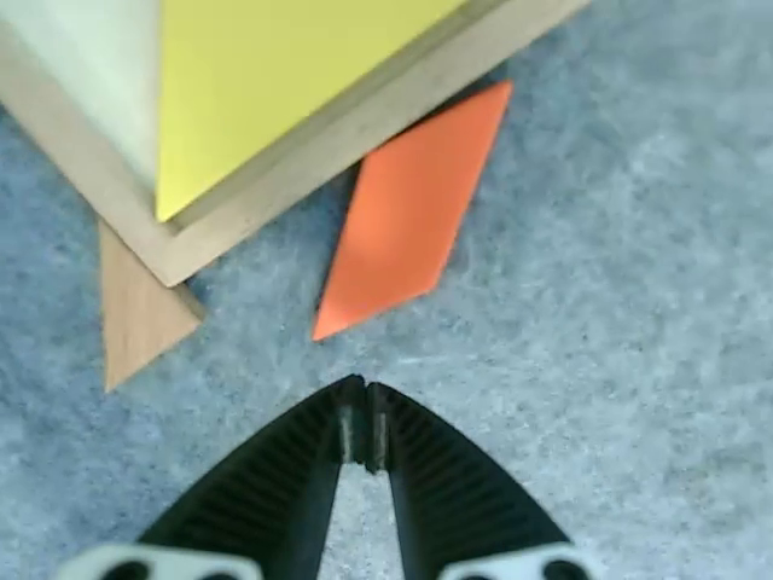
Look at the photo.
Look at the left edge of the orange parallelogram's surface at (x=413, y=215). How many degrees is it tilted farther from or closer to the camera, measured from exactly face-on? 0 degrees
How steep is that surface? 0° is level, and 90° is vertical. 1 degree
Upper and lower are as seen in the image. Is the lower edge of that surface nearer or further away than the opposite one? Further away
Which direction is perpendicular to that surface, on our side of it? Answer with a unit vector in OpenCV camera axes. [-0.04, 0.39, -0.92]
